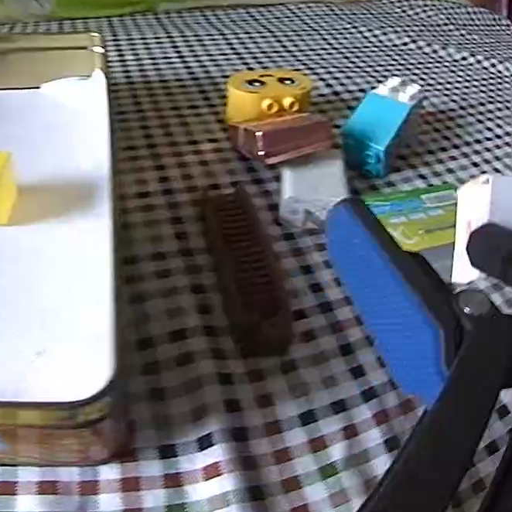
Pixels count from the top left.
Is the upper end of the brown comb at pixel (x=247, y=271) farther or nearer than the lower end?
Farther

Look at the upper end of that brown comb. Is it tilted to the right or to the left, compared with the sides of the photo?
Left

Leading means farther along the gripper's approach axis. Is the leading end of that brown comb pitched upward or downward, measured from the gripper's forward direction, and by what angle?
Up by 9 degrees

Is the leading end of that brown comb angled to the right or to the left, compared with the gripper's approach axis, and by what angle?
Left by 1 degree

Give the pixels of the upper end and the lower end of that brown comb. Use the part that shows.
(x=222, y=183) and (x=271, y=358)

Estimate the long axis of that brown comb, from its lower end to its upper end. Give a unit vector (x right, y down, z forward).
[-0.24, -0.73, 0.64]

